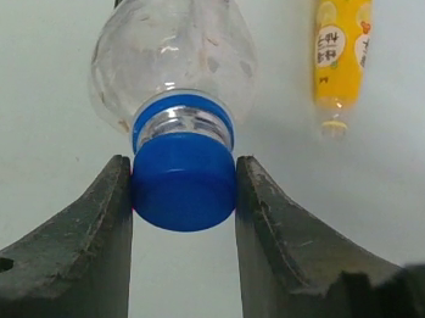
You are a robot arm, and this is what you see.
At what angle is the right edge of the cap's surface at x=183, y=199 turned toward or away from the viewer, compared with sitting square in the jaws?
Toward the viewer by 1 deg.
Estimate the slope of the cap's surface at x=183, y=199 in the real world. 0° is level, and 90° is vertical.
58 deg.
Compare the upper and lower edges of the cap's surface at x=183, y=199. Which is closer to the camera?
The upper edge.
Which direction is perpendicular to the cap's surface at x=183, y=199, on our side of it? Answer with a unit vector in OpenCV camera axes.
(0.02, 0.62, -0.79)
